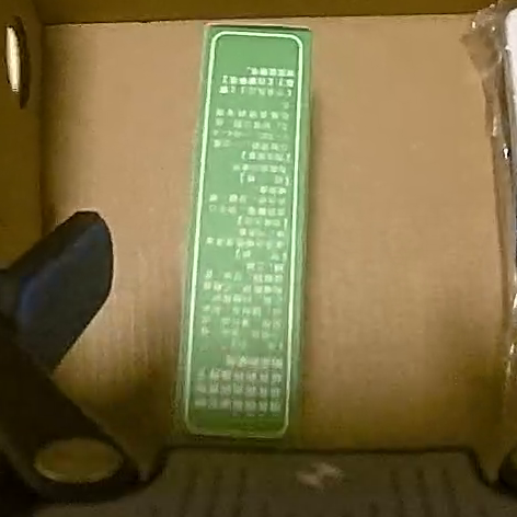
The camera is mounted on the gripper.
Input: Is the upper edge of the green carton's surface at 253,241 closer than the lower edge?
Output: no
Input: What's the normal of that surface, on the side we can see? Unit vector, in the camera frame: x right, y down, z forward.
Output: (0.01, -0.18, -0.98)
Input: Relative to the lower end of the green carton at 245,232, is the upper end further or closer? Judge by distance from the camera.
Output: further
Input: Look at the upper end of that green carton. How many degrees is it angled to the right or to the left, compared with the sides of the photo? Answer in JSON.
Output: {"direction": "right", "degrees": 4}
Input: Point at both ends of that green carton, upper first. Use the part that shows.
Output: 263,23 and 230,441
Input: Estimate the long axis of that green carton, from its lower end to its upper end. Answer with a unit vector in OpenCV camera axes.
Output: (0.07, -0.98, 0.18)
